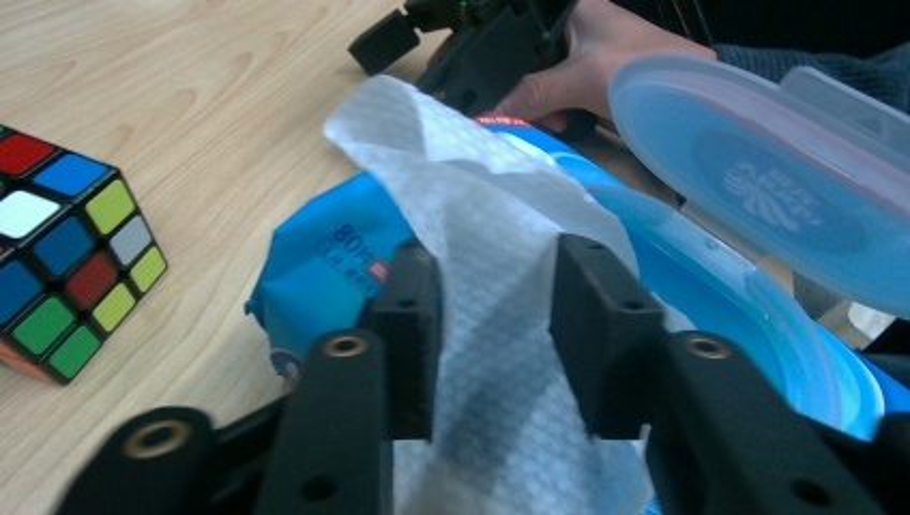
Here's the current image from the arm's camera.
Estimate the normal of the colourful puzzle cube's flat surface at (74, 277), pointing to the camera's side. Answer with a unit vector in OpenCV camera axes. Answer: x=0.94, y=0.33, z=-0.06
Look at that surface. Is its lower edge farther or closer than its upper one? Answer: farther
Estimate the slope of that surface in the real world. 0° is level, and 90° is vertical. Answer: 89 deg
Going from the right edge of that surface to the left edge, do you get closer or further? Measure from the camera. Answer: closer
